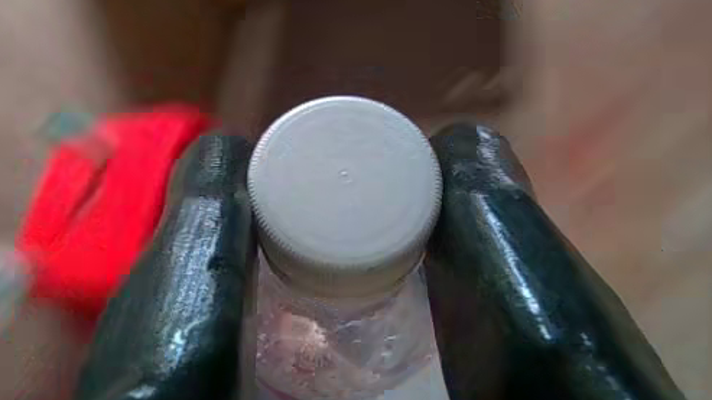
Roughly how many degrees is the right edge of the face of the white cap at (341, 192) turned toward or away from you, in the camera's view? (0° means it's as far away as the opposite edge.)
Away from me by 2°
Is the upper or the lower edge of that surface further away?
The upper edge
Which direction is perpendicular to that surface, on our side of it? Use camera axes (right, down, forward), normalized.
x=0.05, y=-0.40, z=-0.92
